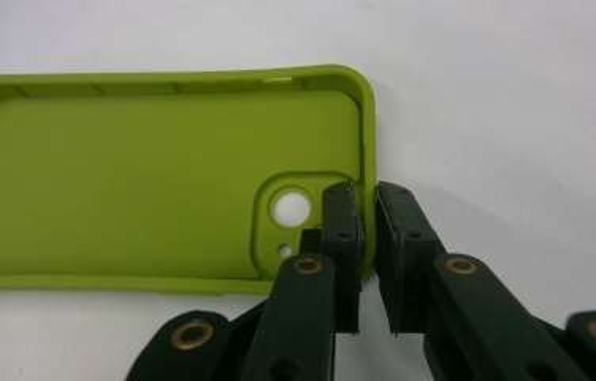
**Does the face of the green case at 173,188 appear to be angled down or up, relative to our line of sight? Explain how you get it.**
Normal (right, down, forward): [-0.12, -0.25, -0.96]
Result: Up.

